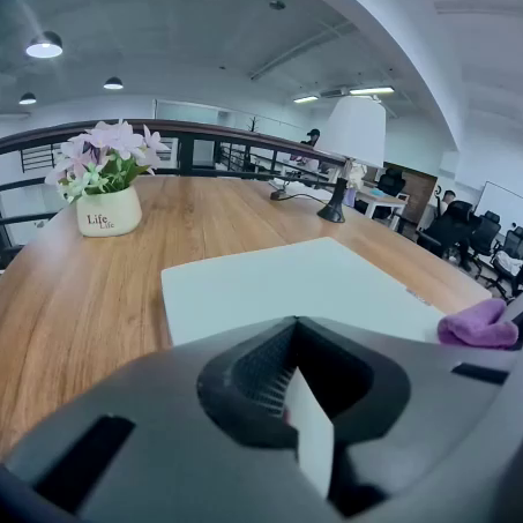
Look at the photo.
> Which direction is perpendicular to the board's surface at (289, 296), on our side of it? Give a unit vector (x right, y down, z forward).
[0.12, -0.79, -0.60]
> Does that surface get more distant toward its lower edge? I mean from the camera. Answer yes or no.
No.
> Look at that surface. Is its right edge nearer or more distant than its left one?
More distant.
